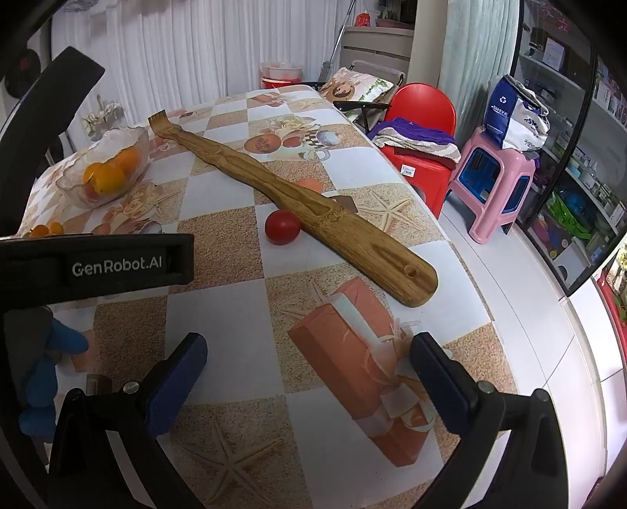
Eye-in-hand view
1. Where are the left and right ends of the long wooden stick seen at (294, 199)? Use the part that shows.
(149, 119) and (432, 295)
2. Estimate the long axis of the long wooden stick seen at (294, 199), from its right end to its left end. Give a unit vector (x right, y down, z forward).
x=-0.72, y=-0.55, z=0.43
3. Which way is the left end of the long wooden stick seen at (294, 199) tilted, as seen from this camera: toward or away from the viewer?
away
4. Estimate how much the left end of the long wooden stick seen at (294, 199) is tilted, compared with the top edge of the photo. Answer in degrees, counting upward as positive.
32
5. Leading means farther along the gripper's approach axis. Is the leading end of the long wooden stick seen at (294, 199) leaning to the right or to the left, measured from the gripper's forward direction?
left
